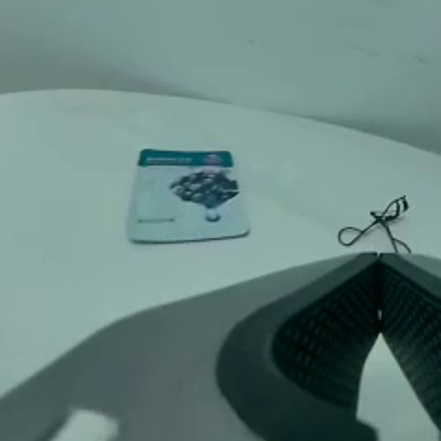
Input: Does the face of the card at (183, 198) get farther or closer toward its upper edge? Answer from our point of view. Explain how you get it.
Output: Normal (right, down, forward): x=0.03, y=-0.69, z=-0.72
Result: Farther.
